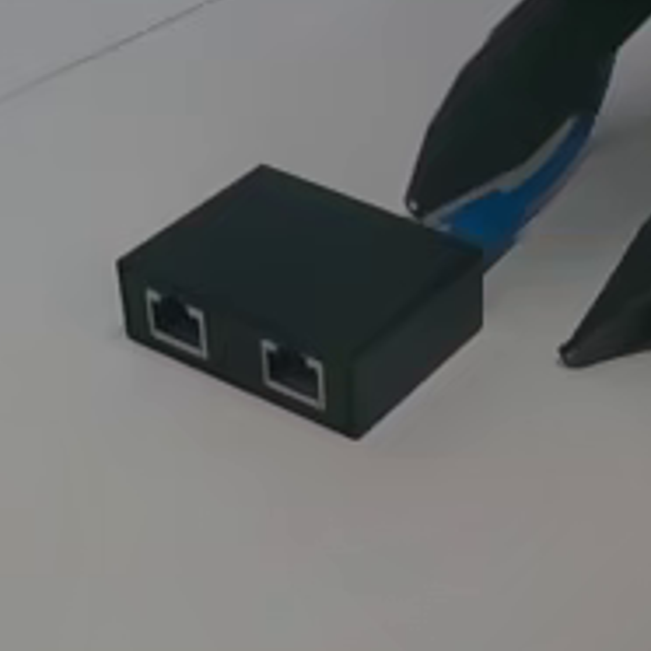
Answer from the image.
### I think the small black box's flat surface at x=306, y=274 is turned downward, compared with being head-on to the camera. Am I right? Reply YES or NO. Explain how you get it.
Normal (right, down, forward): x=-0.08, y=-0.79, z=-0.60
Result: NO

